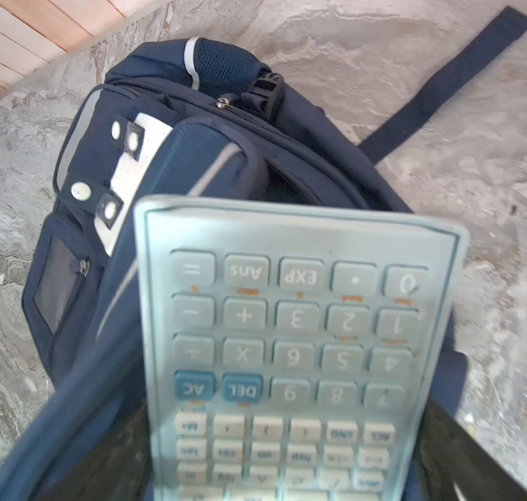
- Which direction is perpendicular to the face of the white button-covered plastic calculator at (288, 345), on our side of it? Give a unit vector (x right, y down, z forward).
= (-0.04, 0.23, -0.97)
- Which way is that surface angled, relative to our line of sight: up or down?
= Down.
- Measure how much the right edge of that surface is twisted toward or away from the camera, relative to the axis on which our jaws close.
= 0°.
